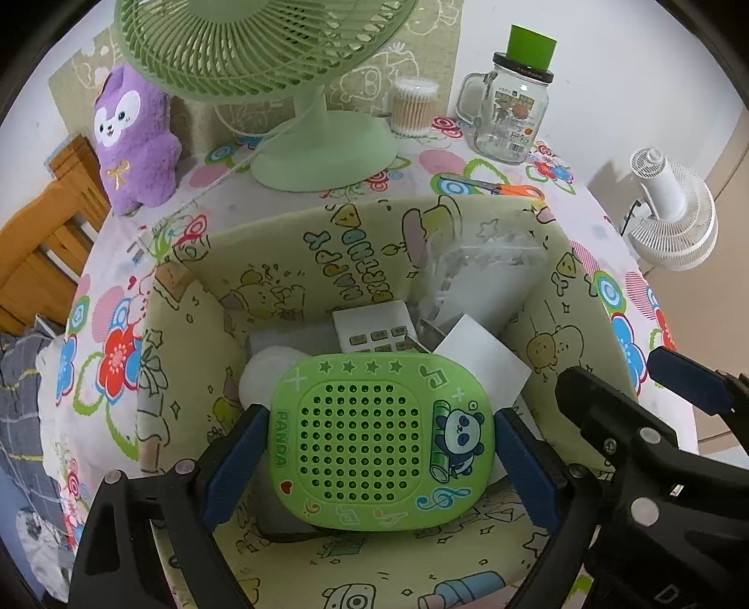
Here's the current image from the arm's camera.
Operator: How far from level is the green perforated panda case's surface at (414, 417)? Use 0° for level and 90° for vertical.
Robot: 4°
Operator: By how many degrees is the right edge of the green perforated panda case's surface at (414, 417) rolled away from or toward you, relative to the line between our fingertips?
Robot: toward by 2°
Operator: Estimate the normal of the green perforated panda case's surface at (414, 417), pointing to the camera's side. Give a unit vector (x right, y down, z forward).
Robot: x=-0.03, y=-0.44, z=-0.90
